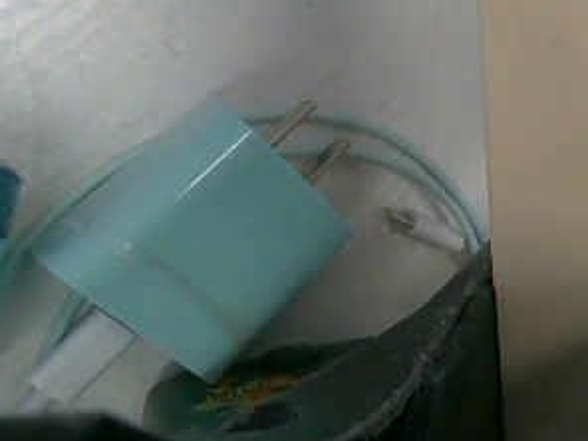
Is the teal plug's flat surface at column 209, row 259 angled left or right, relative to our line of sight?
Right
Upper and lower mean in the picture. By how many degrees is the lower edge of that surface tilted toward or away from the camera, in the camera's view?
Away from the camera by 10°
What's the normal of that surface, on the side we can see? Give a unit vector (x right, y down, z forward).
x=0.31, y=0.12, z=-0.94
